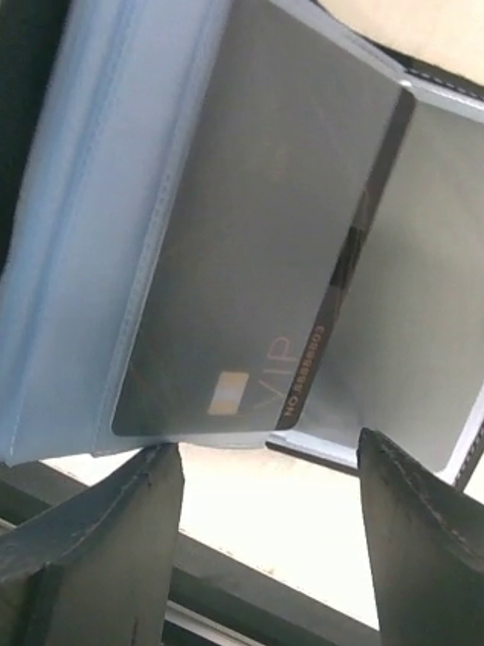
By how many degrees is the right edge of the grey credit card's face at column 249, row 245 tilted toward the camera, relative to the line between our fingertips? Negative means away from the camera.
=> -45
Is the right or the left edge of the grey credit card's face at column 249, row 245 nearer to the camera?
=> the left edge
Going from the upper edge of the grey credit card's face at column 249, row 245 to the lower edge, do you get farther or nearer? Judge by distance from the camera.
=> farther
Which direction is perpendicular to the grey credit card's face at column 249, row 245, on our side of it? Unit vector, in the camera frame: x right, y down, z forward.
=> [0.67, 0.37, -0.64]
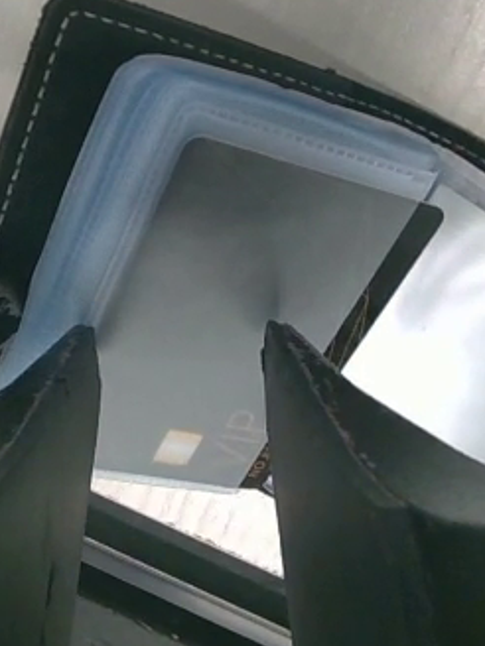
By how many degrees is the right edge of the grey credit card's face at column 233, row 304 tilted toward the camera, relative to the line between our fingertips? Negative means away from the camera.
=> -13
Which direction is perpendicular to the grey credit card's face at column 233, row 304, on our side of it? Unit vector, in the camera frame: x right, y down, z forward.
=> [0.30, 0.65, -0.70]
